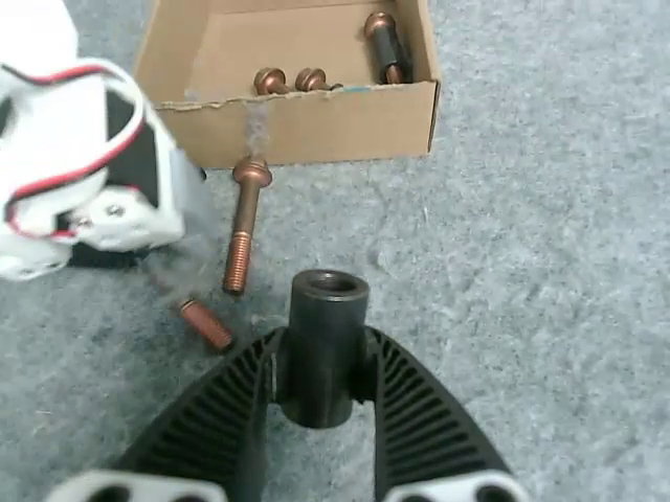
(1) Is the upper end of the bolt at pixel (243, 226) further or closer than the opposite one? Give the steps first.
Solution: Ends: upper (254, 157); lower (232, 294)
Axis, lower to upper (right, down, forward): x=0.05, y=-0.89, z=0.46
Result: Further
